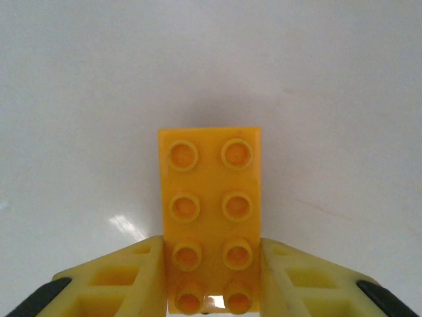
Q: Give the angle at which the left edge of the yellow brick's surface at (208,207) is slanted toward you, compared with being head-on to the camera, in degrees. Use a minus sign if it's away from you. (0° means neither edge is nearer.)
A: -1
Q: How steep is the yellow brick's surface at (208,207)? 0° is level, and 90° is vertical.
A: 1°
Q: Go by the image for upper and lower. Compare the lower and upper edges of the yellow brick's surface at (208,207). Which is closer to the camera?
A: upper
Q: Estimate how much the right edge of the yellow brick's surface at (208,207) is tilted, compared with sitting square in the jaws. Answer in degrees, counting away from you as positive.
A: 0
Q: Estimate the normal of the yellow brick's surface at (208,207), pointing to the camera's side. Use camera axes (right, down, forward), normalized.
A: (-0.01, 0.12, -0.99)
